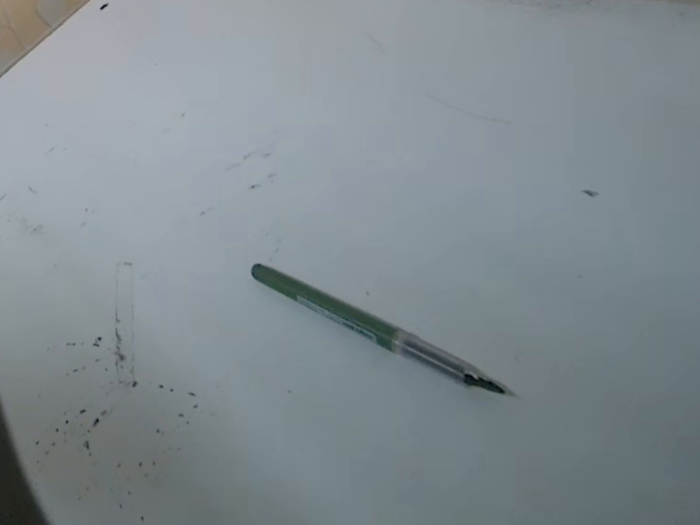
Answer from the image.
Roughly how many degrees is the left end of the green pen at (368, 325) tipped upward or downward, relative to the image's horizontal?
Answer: up by 26°
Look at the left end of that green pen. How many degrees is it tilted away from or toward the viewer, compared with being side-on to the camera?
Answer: away by 19°
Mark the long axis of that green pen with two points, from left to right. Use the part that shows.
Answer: (251, 269) and (514, 395)
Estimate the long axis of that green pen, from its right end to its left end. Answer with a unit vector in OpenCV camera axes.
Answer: (-0.89, -0.29, 0.35)
